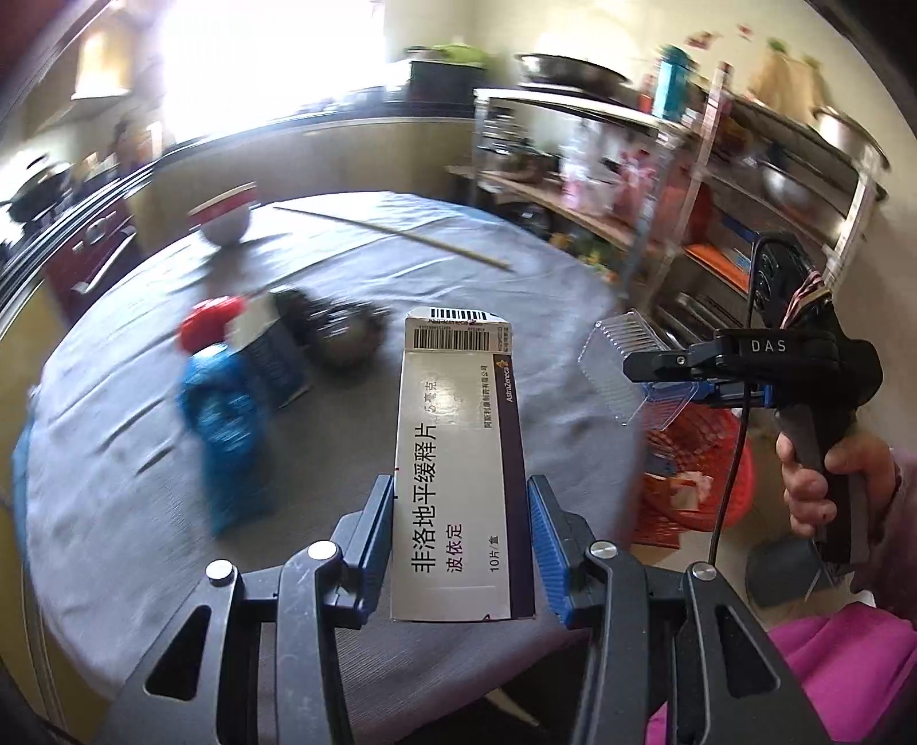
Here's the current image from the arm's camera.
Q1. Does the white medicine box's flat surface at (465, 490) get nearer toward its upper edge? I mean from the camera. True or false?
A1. False

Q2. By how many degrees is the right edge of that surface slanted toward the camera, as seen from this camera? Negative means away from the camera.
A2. -7

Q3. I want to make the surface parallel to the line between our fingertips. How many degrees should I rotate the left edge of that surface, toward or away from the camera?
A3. Turn it away from the camera by 5 deg

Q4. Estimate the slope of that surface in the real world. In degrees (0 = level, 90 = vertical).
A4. 8 deg

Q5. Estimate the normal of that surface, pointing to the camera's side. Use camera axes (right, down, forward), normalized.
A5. (0.10, -0.61, -0.79)

